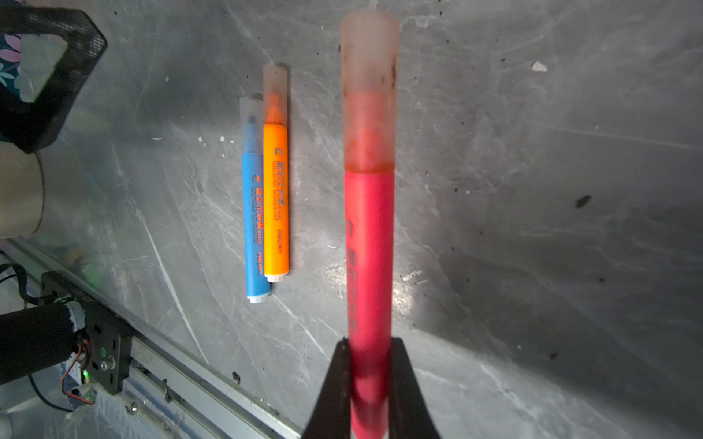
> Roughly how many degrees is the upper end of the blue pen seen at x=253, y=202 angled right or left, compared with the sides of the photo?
left by 1°
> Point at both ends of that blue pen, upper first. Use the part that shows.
x=251, y=98 and x=255, y=303
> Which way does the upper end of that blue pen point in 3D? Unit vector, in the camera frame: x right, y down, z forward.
(-0.02, -1.00, -0.03)
